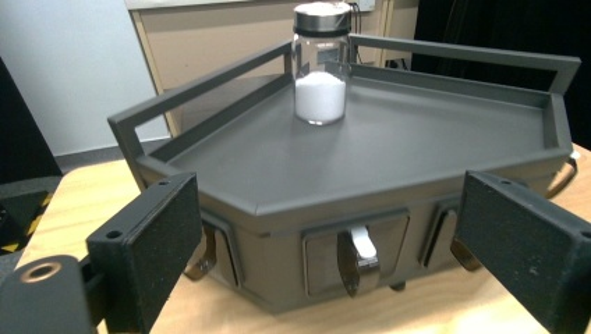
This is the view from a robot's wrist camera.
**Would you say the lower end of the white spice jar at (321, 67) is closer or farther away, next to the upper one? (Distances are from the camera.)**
farther away

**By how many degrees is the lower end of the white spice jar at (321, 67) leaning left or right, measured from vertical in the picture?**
1 degree left

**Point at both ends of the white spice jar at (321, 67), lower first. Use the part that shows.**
(320, 124) and (322, 3)

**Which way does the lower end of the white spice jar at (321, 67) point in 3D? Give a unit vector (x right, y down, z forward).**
x=0.03, y=0.83, z=0.56

